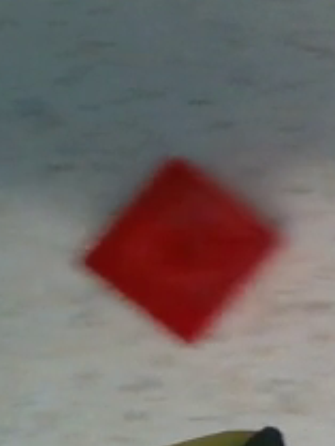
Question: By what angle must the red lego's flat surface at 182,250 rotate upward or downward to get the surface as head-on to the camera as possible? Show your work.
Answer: Normal (right, down, forward): x=-0.26, y=0.00, z=-0.97
Result: Turn it 2° upward

